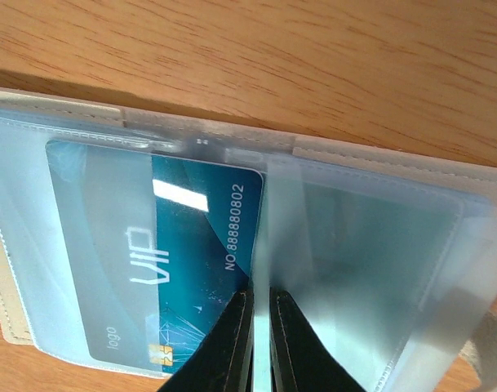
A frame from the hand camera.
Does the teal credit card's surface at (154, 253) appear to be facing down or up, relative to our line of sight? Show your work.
Normal (right, down, forward): x=-0.21, y=0.44, z=-0.87
Result: down
